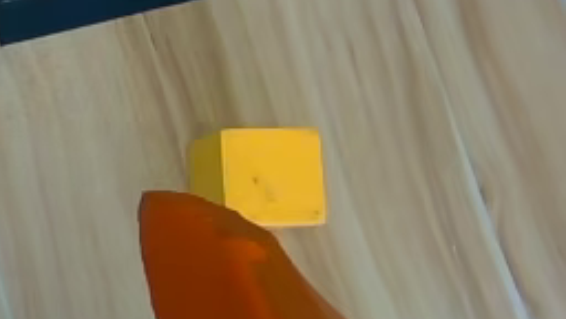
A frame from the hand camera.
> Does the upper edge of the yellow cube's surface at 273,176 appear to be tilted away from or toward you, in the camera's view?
away
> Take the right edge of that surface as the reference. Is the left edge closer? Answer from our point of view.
yes
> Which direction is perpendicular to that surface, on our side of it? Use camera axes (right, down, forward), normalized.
[0.42, -0.16, -0.89]
